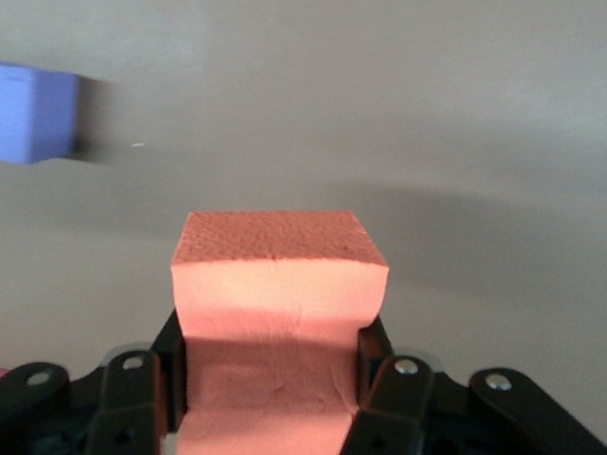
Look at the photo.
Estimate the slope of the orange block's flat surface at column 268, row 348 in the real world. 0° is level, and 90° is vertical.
6°
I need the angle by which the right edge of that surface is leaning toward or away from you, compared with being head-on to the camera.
2° away
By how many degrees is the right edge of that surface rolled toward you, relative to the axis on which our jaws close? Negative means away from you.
-6
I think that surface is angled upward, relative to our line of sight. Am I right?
No
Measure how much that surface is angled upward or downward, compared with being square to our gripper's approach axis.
4° down
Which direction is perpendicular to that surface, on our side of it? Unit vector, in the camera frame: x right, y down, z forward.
(0.09, 0.31, -0.95)
